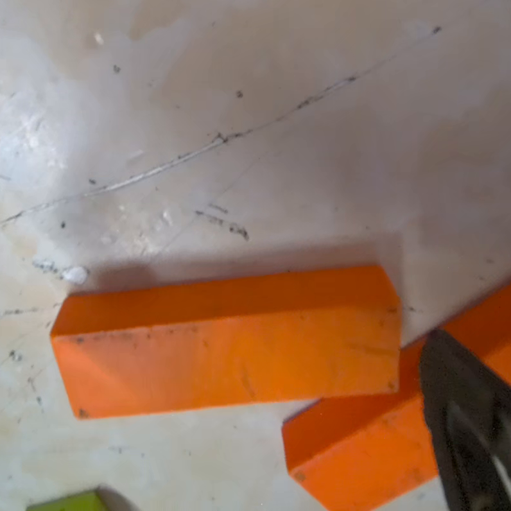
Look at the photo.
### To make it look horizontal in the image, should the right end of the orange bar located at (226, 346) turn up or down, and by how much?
turn it down by 5°

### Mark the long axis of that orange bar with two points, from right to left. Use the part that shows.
(406, 329) and (50, 363)

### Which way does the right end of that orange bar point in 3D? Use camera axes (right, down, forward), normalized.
x=0.99, y=-0.12, z=0.05

